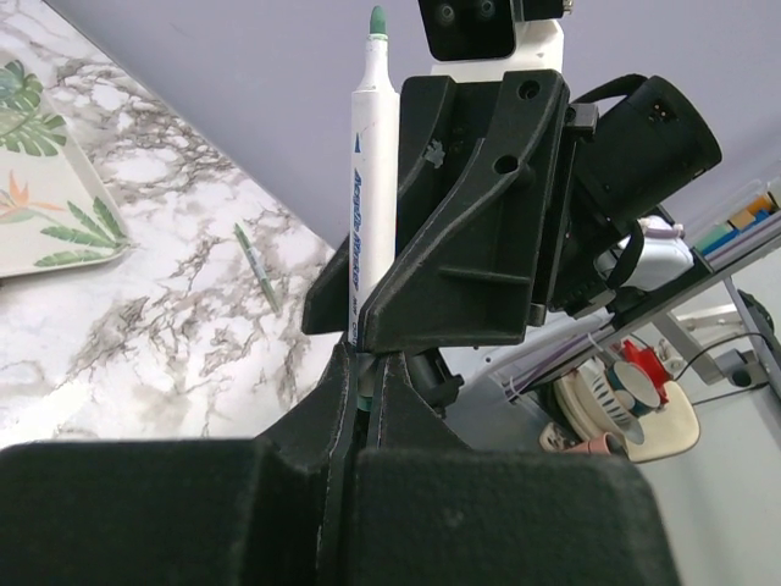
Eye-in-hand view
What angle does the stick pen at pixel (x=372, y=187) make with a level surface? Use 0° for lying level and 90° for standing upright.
47 deg.
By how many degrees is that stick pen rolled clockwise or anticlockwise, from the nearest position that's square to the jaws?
5 deg clockwise.
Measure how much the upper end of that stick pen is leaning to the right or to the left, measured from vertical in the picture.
3 deg right.
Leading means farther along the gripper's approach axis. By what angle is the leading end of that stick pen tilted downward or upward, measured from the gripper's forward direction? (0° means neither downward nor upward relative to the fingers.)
57 deg up.
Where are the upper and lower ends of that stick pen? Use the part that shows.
(x=383, y=7) and (x=363, y=345)
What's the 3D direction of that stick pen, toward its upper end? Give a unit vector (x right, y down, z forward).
(0.07, -0.96, -0.29)
